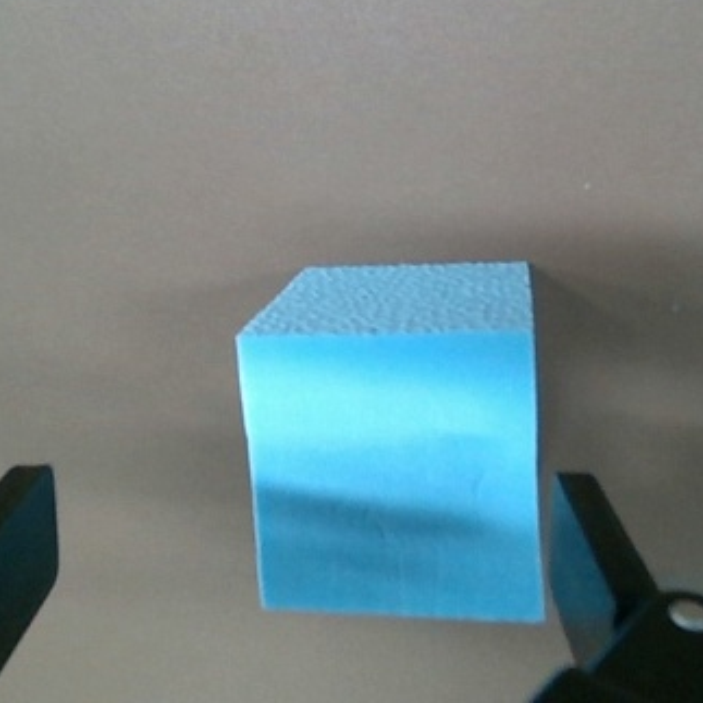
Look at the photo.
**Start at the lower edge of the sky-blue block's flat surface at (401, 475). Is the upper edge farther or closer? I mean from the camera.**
closer

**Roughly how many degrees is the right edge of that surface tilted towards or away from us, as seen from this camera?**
8 degrees towards us

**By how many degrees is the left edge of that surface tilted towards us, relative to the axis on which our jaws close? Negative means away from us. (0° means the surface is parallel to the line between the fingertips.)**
-10

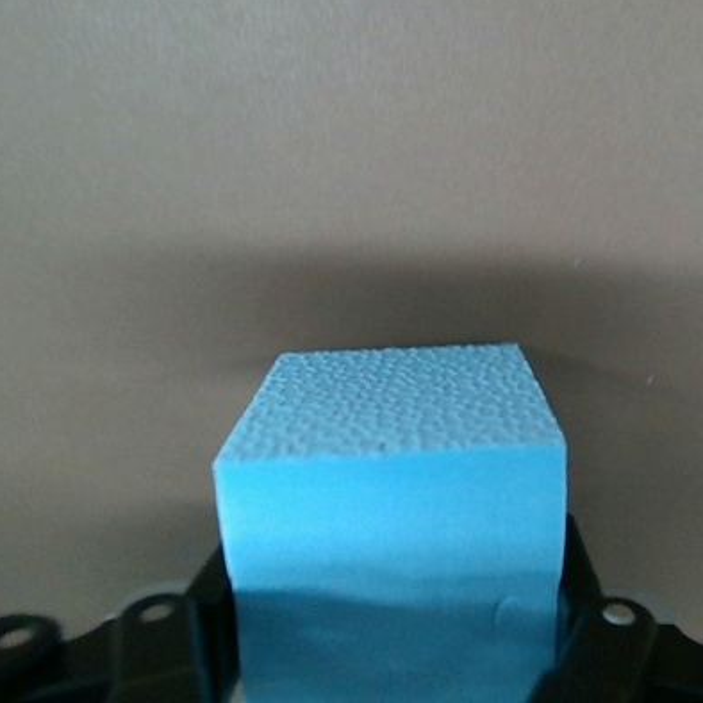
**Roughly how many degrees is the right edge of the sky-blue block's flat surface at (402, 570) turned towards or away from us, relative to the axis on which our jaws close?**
3 degrees away from us

